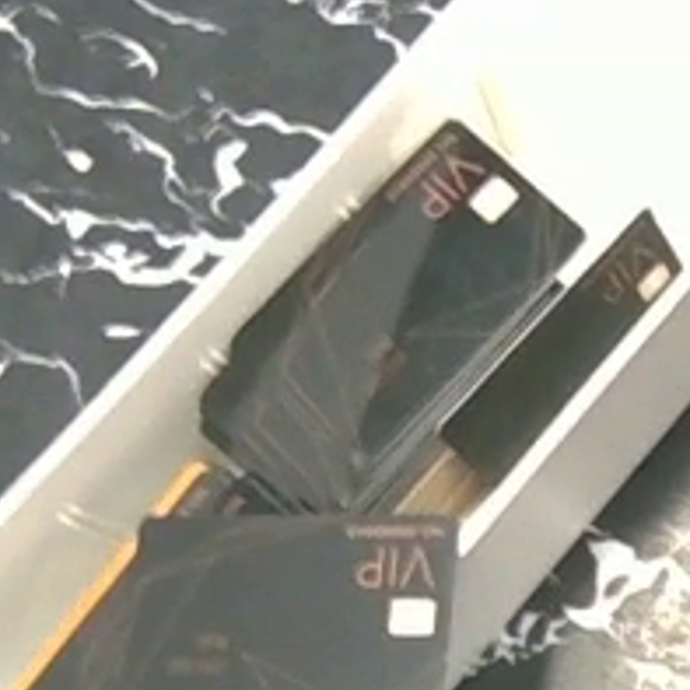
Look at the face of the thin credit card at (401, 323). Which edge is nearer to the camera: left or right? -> Right.
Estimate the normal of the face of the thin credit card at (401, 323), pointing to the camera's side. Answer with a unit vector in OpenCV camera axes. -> (-0.32, -0.31, -0.89)
